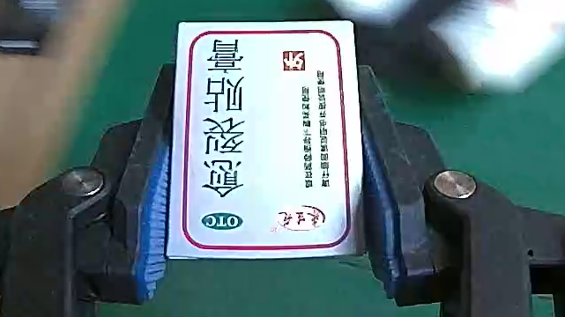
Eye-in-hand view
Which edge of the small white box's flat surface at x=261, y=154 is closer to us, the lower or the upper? Lower
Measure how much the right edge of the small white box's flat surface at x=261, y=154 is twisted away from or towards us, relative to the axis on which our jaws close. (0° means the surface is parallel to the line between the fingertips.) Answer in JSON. {"direction": "towards", "degrees": 6}
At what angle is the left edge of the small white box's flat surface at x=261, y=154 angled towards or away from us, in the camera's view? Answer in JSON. {"direction": "away", "degrees": 6}
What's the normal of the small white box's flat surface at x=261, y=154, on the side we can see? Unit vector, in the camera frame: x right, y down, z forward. x=-0.06, y=-0.22, z=-0.97
